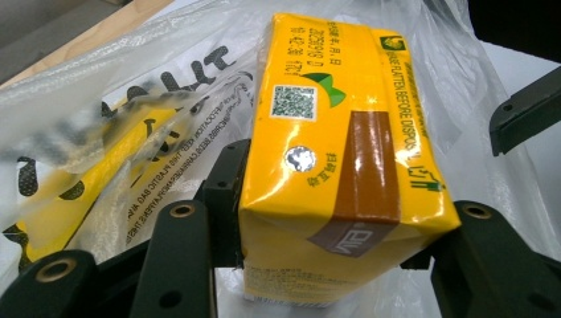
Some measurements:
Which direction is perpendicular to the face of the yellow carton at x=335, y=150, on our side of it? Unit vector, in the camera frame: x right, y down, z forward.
x=0.08, y=-0.48, z=-0.87
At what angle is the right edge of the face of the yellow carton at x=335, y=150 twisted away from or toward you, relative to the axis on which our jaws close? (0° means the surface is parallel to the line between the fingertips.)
5° away
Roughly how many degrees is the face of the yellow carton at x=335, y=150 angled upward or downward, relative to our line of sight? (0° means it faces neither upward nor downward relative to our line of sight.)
31° up
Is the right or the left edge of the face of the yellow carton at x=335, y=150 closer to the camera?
left
